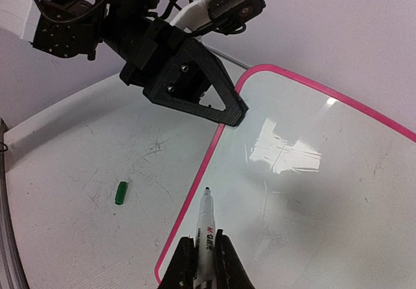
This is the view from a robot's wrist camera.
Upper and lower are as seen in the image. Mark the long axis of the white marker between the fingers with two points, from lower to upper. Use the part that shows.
(x=204, y=288) and (x=208, y=188)

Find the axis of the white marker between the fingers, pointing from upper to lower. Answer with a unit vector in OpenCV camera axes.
[-0.02, 0.38, -0.93]

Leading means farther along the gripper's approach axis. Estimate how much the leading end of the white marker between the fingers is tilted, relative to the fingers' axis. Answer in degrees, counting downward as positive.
7

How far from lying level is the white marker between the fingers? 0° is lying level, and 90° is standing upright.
26 deg

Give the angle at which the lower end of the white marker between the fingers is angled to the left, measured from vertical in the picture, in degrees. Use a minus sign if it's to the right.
3

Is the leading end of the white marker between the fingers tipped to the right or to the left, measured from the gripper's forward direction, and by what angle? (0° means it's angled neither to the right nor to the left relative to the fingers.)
right by 3 deg

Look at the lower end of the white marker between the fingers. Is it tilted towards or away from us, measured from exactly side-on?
towards

